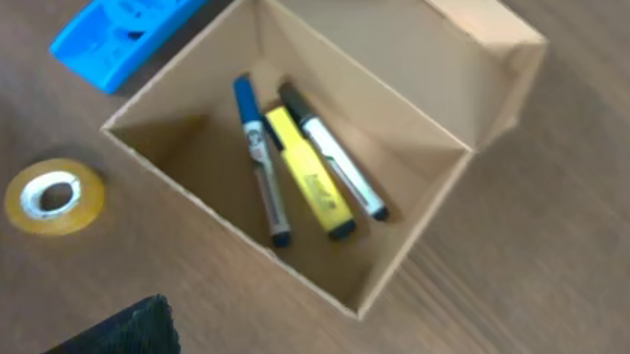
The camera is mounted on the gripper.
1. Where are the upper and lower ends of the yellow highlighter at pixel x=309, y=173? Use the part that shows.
x=271, y=110 and x=347, y=235
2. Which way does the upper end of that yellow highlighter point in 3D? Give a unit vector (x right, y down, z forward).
(-0.51, -0.85, 0.16)
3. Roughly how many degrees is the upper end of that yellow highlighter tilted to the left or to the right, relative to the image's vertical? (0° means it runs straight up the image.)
31° to the left
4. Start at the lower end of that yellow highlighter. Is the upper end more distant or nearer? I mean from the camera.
More distant
